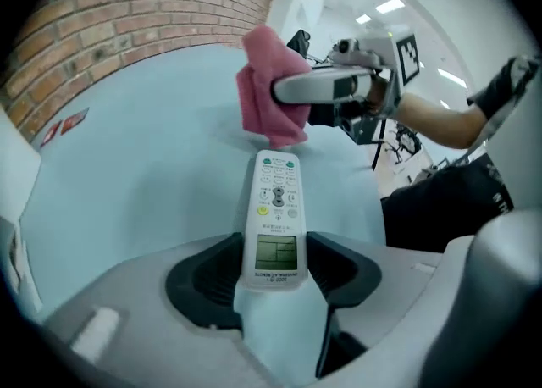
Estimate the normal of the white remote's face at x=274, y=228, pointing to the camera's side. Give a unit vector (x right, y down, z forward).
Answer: [0.13, -0.40, -0.91]
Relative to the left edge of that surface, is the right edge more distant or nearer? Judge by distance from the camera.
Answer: more distant
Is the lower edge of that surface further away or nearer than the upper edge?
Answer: nearer
